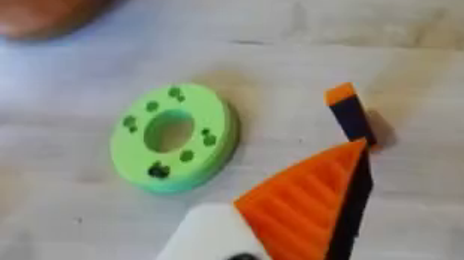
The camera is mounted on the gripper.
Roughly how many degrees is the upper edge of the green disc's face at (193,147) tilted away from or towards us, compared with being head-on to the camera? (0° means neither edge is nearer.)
Away by 27 deg.
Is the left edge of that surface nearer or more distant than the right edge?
More distant.
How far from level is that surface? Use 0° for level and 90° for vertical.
1 deg.
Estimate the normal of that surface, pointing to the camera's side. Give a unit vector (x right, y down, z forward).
(-0.39, -0.43, -0.81)
